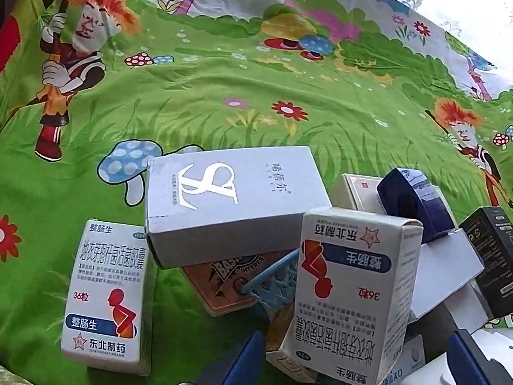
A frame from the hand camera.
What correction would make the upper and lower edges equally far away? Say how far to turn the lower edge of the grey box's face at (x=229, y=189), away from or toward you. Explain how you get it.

Normal (right, down, forward): x=0.13, y=-0.59, z=-0.79
Result: turn it 37 degrees away from me

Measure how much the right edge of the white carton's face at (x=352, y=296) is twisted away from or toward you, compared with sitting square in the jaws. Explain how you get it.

Normal (right, down, forward): x=-0.67, y=-0.07, z=-0.74
Line between the fingertips: x=0.95, y=-0.03, z=-0.32
Result: 24 degrees toward

